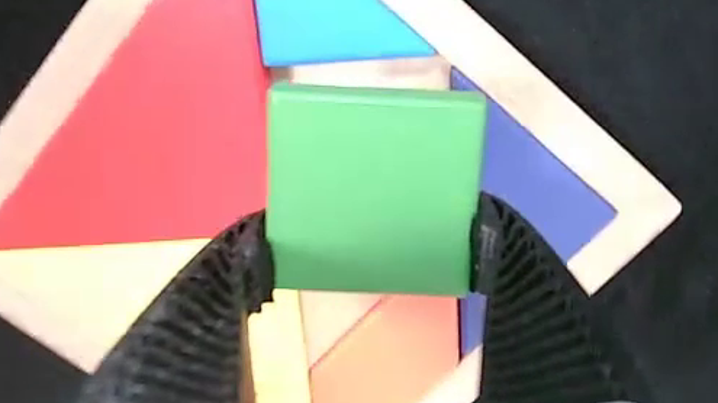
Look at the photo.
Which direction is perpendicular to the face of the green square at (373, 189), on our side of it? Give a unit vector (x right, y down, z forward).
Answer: (-0.04, 0.30, -0.95)
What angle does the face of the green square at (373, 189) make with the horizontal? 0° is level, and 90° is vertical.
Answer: 5 deg
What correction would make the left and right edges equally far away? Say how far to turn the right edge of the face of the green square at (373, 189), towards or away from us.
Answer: Turn it away from us by 1 deg
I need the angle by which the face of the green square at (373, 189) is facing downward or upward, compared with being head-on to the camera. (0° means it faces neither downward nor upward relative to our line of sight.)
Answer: Downward by 16 deg
